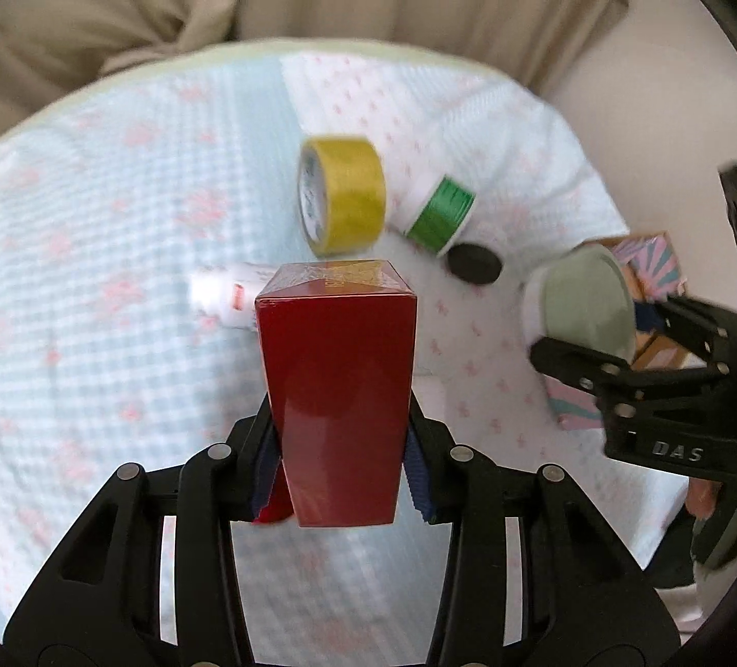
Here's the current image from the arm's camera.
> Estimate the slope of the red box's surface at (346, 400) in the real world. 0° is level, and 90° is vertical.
37 degrees.
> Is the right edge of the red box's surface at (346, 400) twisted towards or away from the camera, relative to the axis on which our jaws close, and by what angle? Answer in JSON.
{"direction": "towards", "degrees": 1}
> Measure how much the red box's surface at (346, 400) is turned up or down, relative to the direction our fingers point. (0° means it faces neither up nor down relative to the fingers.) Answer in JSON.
{"direction": "down", "degrees": 3}
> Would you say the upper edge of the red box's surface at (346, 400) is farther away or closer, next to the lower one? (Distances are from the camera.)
Closer.
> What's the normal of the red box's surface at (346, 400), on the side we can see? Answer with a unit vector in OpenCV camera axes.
[0.06, 0.36, -0.93]
